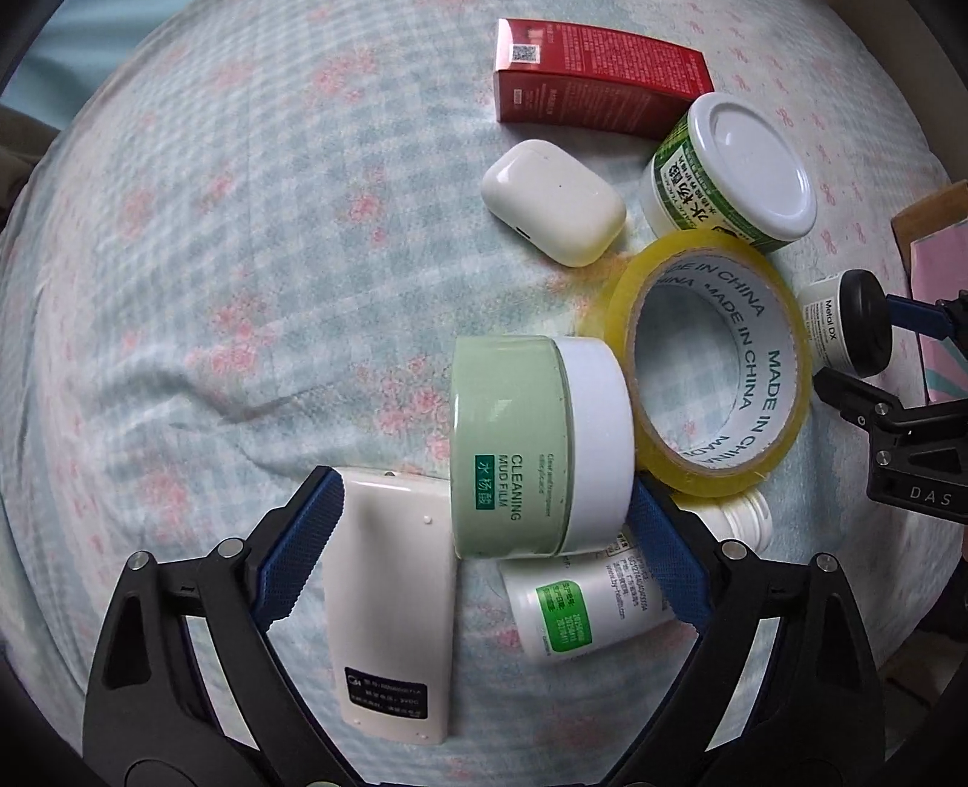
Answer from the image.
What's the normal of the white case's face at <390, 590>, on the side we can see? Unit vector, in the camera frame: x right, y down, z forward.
[-0.03, -0.03, -1.00]
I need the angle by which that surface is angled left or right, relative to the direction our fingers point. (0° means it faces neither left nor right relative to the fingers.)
Left by 2 degrees
